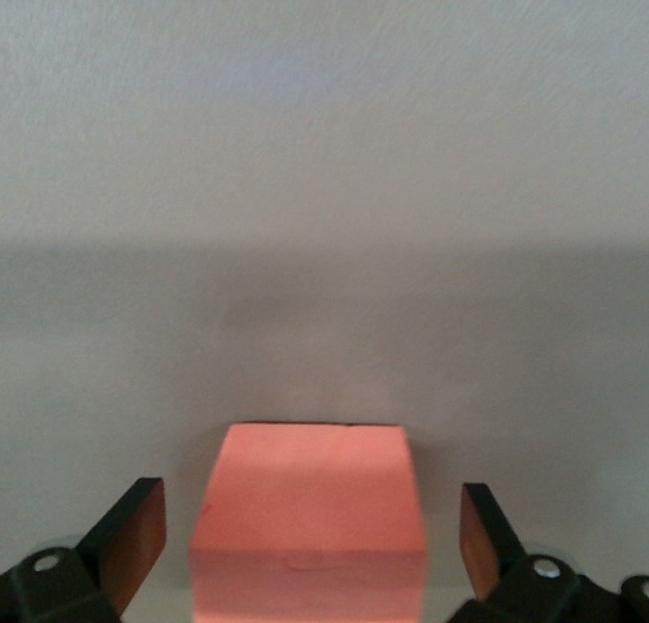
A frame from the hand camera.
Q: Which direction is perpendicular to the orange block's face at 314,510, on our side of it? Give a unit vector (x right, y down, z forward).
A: (0.03, -0.94, -0.34)
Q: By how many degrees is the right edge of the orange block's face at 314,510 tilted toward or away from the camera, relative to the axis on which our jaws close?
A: Away from the camera by 4 degrees.
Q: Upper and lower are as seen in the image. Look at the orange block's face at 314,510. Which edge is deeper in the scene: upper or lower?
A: The upper edge.
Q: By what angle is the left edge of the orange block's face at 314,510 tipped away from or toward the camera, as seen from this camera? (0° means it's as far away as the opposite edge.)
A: Toward the camera by 1 degree.
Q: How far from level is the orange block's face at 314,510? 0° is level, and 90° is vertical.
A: 89 degrees.
